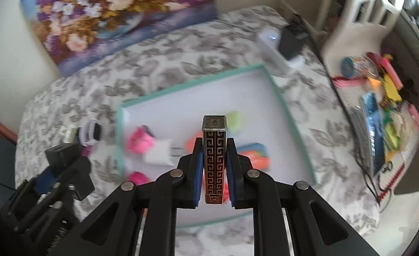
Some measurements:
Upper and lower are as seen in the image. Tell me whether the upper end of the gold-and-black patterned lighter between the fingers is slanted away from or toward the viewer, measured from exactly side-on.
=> Toward the viewer.
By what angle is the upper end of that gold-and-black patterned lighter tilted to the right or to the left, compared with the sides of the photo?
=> 0 degrees.
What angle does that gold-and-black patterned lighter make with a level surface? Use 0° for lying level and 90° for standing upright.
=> 42 degrees.
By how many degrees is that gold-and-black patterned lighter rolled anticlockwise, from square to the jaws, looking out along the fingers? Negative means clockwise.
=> 1
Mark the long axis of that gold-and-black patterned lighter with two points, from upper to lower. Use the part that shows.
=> x=214, y=115 and x=214, y=204
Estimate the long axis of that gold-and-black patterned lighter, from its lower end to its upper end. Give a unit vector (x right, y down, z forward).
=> [-0.02, -0.92, -0.39]
